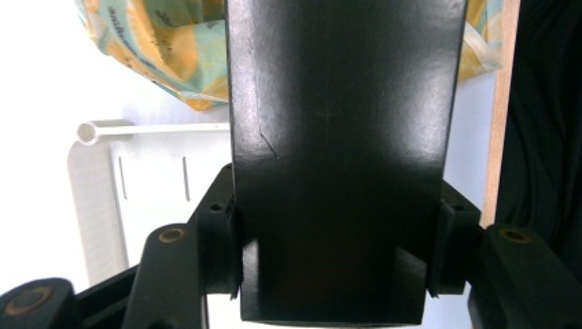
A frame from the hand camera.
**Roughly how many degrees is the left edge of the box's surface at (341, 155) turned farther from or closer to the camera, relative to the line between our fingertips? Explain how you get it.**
Normal (right, down, forward): (-0.05, 0.21, -0.98)
Line between the fingertips: (1.00, 0.00, 0.00)
Result: farther from the camera by 3 degrees

